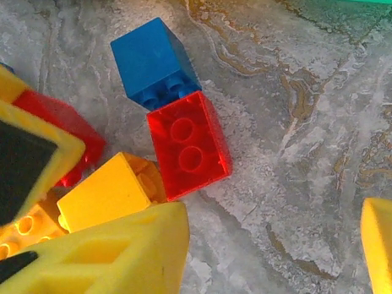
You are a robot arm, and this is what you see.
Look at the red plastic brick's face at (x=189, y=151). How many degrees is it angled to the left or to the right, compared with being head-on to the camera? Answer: To the left by 22 degrees.
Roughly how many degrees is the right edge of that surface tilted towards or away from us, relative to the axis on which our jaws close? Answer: Towards us by 7 degrees.
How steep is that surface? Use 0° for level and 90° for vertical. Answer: 4 degrees.
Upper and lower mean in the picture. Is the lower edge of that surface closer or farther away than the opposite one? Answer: Closer.
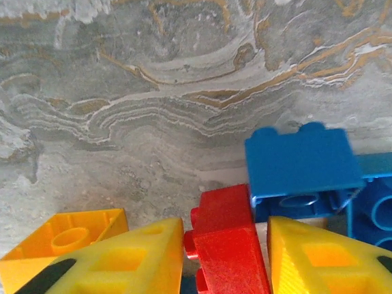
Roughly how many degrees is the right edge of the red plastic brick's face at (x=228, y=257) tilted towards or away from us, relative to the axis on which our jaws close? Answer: Towards us by 5 degrees.
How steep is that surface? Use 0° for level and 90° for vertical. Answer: 6 degrees.
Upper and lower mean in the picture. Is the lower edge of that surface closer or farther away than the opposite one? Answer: Farther away.
